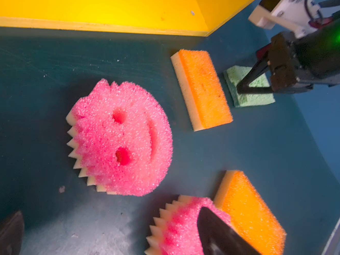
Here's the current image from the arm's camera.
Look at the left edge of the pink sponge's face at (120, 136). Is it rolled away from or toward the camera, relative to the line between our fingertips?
Toward the camera
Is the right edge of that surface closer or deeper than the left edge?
Deeper
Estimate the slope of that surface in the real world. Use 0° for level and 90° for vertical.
0 deg
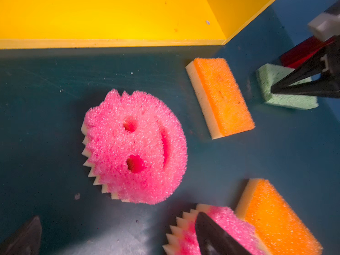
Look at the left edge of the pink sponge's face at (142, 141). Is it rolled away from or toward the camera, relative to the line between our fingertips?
Toward the camera
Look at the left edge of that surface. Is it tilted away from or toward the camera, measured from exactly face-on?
Toward the camera
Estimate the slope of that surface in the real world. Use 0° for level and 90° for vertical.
0 deg
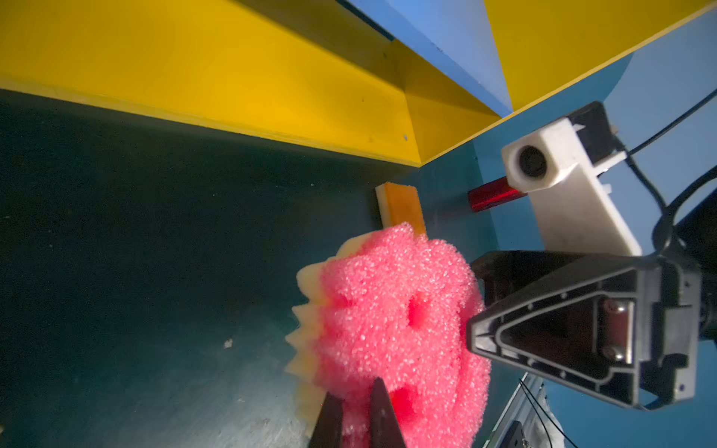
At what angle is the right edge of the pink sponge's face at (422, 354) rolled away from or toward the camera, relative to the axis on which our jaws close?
36 deg away from the camera
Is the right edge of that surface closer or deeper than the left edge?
Deeper
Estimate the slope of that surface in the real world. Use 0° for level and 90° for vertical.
6 deg
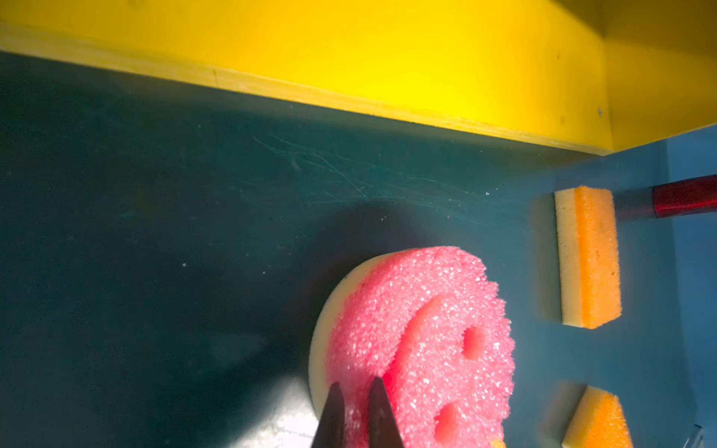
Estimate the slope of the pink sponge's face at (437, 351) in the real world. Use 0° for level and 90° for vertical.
5 deg
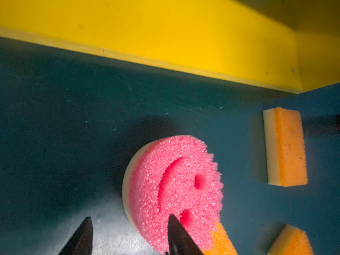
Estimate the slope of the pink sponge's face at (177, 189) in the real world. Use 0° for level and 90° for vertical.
2 deg
